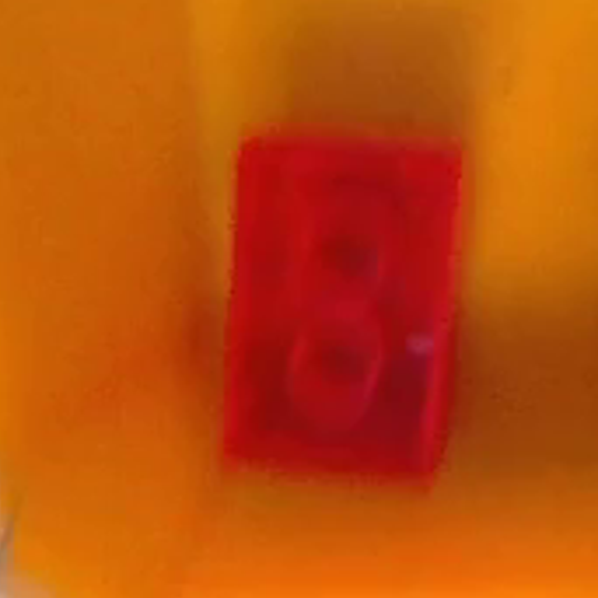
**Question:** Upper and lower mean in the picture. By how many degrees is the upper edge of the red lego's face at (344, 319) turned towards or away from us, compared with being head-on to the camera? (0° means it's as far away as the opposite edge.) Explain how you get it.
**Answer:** Normal (right, down, forward): x=-0.25, y=0.20, z=-0.95
Result: 13° towards

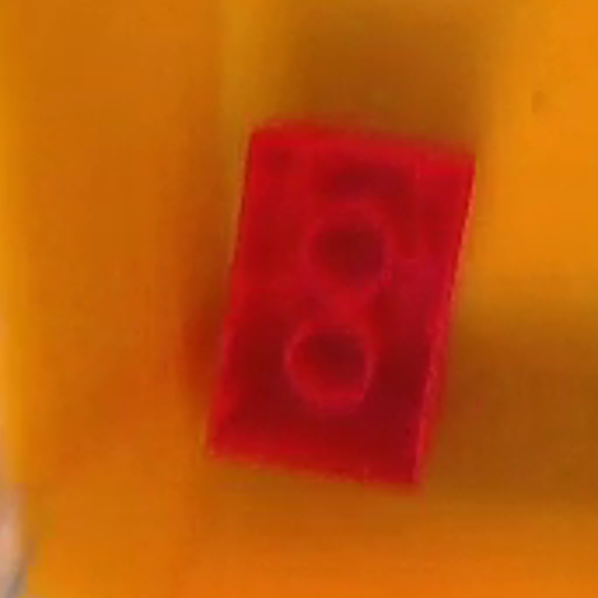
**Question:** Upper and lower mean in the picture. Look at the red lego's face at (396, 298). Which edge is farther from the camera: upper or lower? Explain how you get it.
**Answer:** Normal (right, down, forward): x=-0.28, y=0.21, z=-0.94
Result: Lower

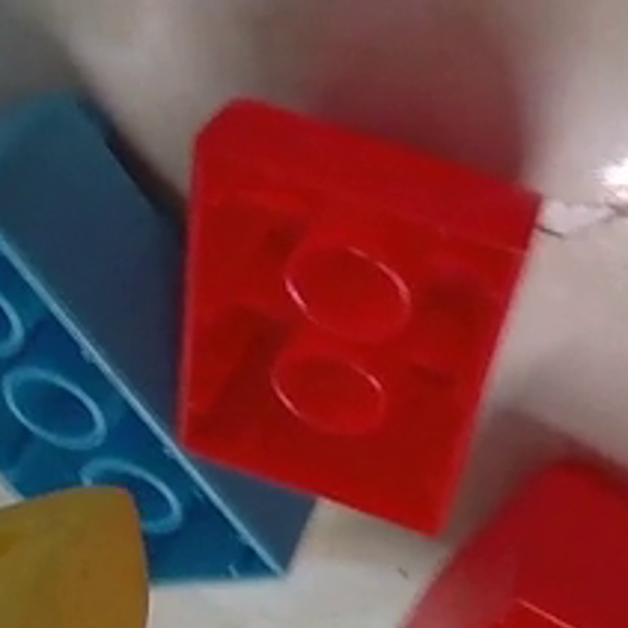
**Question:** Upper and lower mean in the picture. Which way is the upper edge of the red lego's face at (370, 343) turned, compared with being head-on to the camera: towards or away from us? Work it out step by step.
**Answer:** Normal (right, down, forward): x=-0.40, y=0.66, z=-0.63
Result: Towards

